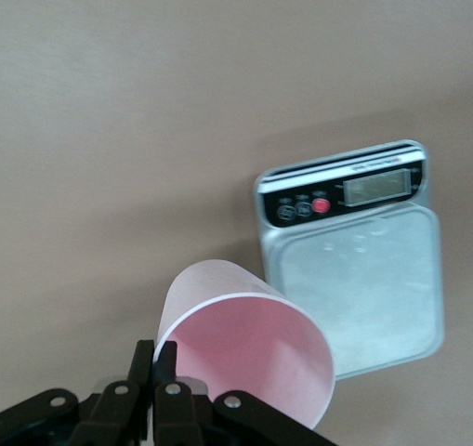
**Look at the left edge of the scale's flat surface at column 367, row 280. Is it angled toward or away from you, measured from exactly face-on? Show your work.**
Normal (right, down, forward): [0.19, 0.28, -0.94]
Result: Toward.

